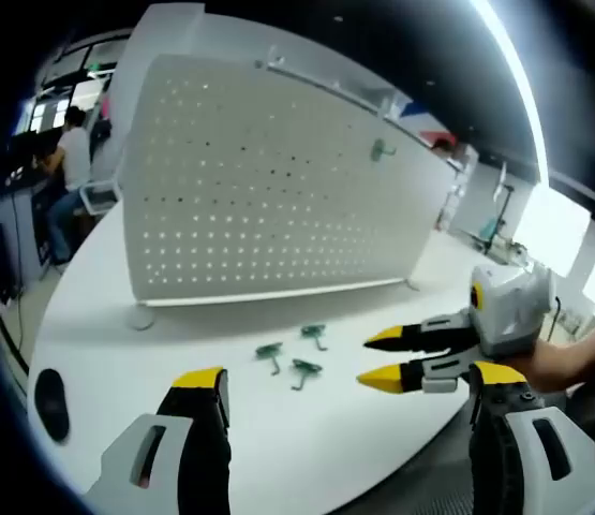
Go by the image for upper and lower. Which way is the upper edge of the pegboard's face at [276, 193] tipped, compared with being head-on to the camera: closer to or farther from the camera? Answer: closer to the camera
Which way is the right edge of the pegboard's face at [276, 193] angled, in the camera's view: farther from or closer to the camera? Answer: farther from the camera
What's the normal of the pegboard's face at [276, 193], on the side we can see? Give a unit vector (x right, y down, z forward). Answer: (0.41, 0.49, -0.76)
